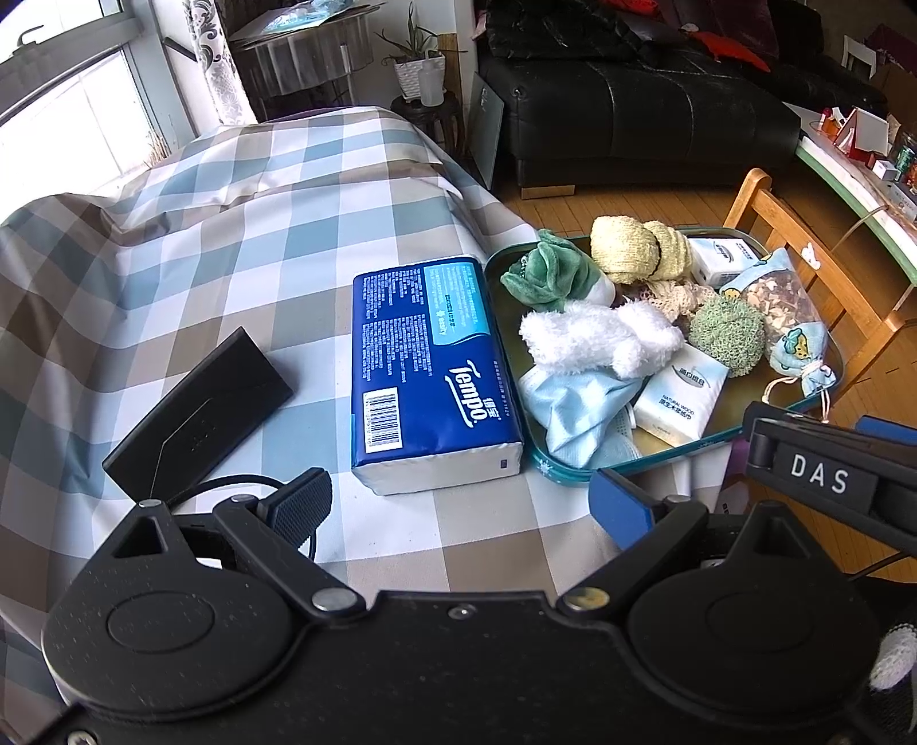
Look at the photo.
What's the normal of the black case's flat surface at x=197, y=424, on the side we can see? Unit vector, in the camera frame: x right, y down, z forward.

x=0.57, y=0.11, z=-0.82

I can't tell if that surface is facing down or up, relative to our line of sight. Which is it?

down

